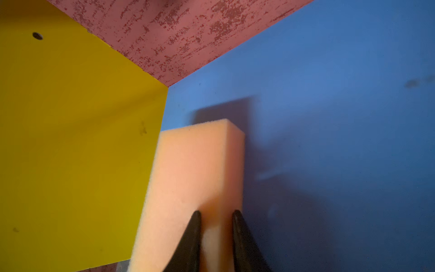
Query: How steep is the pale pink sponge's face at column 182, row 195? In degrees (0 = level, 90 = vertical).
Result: 7 degrees
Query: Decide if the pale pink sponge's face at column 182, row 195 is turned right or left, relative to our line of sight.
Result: Left
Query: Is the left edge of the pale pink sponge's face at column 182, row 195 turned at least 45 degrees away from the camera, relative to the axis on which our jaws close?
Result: No
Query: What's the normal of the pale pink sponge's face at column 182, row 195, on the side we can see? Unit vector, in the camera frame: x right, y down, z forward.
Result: x=-0.48, y=-0.36, z=-0.80
